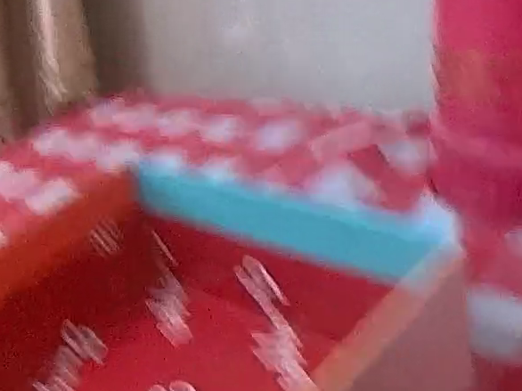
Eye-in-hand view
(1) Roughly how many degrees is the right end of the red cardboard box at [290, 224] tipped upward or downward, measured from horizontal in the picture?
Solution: Down by 15°.
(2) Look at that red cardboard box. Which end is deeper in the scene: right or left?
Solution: Left.
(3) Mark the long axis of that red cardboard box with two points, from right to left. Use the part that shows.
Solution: [447, 265] and [135, 182]
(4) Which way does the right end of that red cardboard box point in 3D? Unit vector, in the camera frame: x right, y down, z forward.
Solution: [0.69, 0.17, -0.70]
